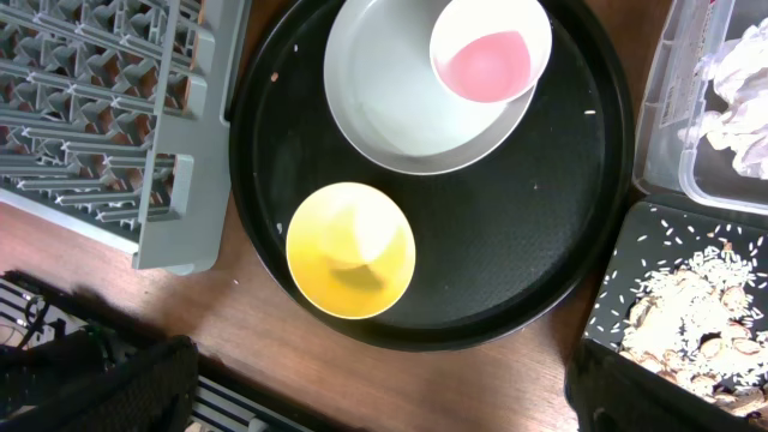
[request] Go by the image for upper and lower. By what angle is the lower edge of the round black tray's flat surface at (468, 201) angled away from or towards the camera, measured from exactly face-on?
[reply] Away from the camera by 3 degrees.
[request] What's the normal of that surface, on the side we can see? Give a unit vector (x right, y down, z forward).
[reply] x=-0.27, y=0.09, z=-0.96
